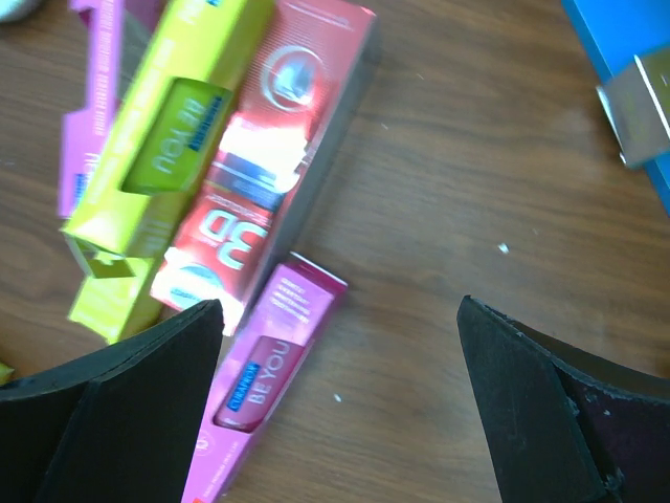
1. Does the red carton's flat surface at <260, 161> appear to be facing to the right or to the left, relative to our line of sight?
Left.
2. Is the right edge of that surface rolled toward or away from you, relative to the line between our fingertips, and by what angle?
9° toward.
